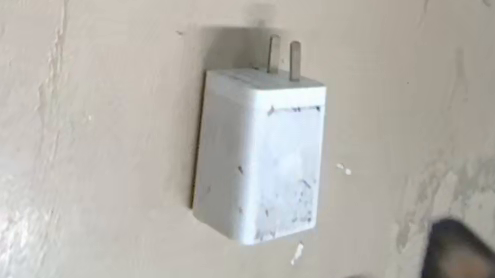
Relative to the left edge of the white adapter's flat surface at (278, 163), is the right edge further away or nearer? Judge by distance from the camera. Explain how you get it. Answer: Normal (right, down, forward): [0.75, 0.27, -0.61]
Result: further away
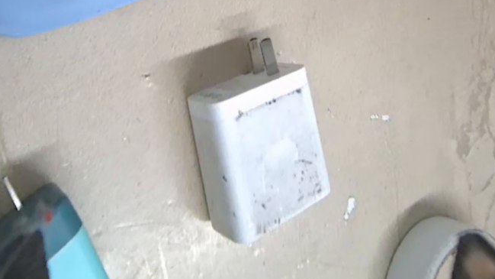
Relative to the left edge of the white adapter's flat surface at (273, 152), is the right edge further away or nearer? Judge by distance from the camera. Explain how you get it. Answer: Normal (right, down, forward): [0.52, 0.15, -0.84]
Result: further away
